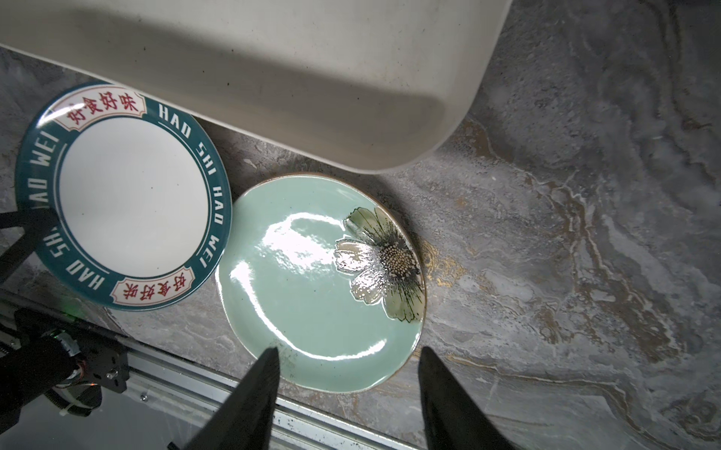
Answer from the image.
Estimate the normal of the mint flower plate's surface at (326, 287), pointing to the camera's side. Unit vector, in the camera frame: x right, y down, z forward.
(-0.20, 0.26, -0.95)
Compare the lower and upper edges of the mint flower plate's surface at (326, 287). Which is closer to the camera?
upper
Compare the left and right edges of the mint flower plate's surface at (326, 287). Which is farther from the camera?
left
